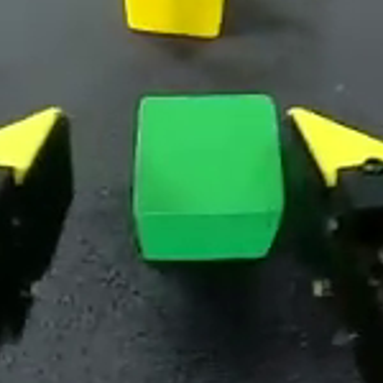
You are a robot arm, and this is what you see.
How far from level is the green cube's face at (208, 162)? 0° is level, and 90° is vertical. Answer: 2°
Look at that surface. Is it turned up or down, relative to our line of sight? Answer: up
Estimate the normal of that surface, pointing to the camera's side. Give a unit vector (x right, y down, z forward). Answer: (-0.01, -0.40, -0.92)
